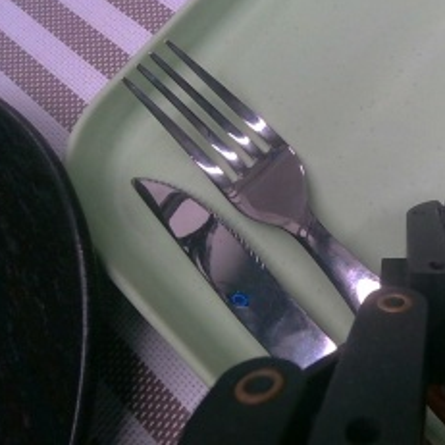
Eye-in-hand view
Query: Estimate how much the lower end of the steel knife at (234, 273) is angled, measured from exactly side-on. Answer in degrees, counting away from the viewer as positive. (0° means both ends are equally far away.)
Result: -28
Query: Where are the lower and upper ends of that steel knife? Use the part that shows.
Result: (317, 365) and (146, 174)
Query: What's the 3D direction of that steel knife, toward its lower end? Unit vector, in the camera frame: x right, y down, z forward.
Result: x=0.56, y=0.65, z=-0.52
